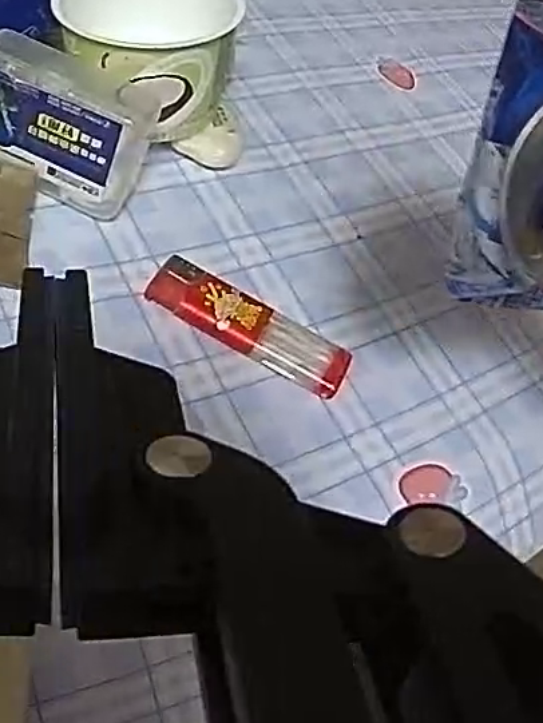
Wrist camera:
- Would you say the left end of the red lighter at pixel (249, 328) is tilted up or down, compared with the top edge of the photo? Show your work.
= Ends: left (152, 273); right (346, 381)
Result: up
